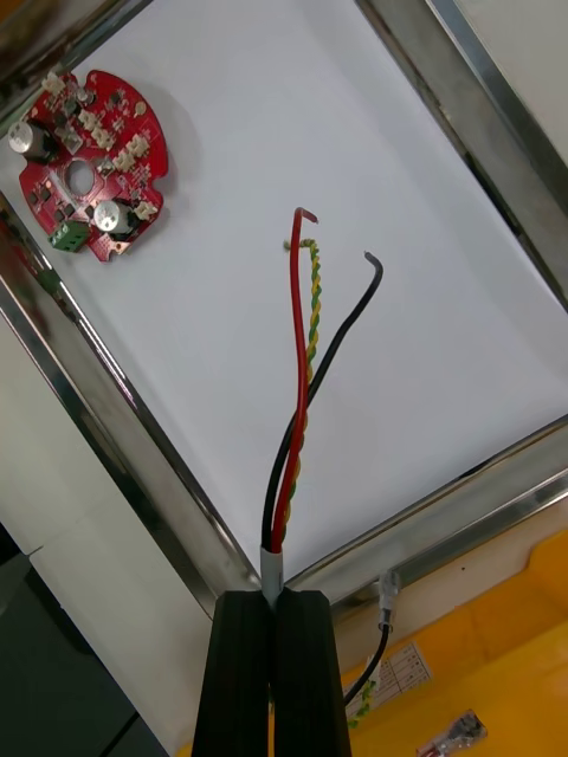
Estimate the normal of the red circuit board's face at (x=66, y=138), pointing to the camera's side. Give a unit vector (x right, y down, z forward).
(-0.22, 0.21, -0.95)

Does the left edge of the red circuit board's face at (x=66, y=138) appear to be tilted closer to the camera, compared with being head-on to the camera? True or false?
false

